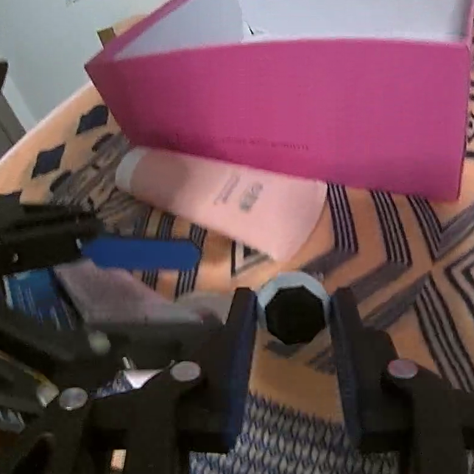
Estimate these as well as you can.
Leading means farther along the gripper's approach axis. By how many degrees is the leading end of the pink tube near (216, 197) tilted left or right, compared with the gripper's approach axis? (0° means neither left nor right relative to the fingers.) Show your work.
Ends: left (118, 160); right (315, 233)
Axis, right to left (right, down, forward): [-0.81, -0.33, 0.48]
Fingers: [0.14, -0.33, 0.93]
Result: Left by 63 deg.
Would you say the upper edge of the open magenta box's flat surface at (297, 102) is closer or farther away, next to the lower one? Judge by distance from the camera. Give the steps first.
Normal (right, down, forward): [-0.47, 0.79, -0.40]
Result: Closer.
